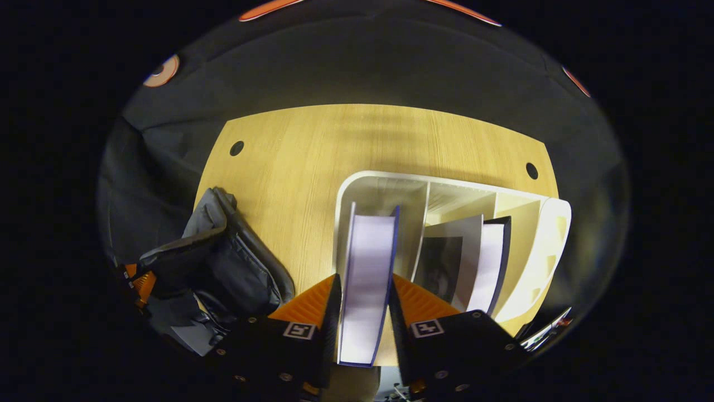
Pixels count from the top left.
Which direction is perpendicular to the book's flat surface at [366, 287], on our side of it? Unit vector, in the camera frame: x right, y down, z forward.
[-0.02, -0.21, -0.98]
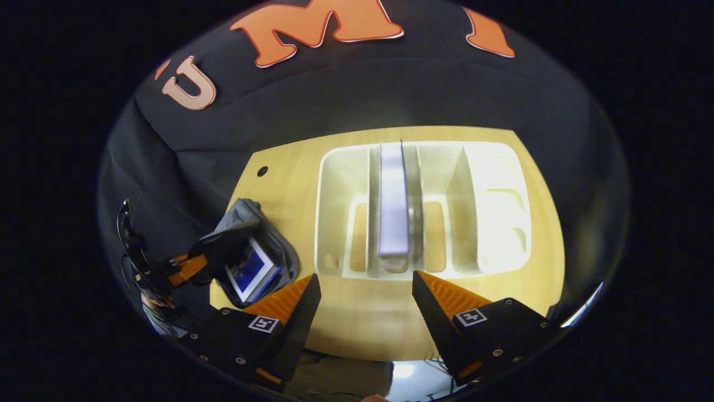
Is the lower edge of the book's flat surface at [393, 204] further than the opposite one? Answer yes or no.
no
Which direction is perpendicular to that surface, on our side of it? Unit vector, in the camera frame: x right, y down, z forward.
[-0.18, -0.48, -0.86]
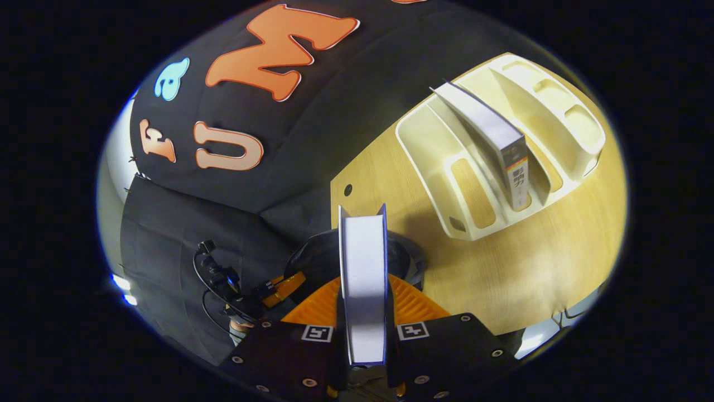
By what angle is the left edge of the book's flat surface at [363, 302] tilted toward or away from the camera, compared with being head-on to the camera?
0 degrees
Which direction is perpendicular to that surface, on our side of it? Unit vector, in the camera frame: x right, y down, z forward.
[-0.04, -0.32, -0.95]
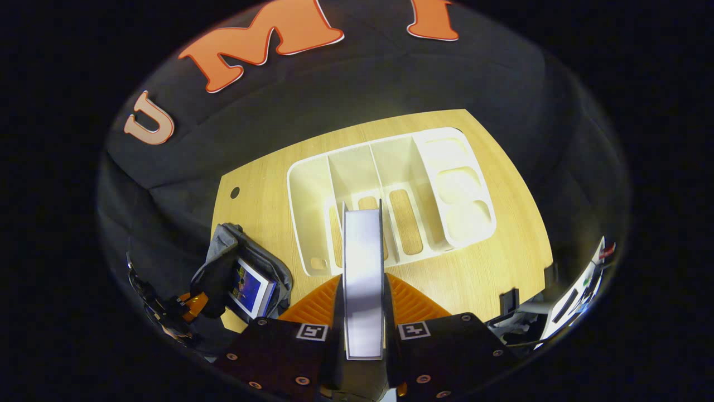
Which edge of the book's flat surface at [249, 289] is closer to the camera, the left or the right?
right
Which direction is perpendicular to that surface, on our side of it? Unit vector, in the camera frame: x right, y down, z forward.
[-0.29, -0.43, -0.86]
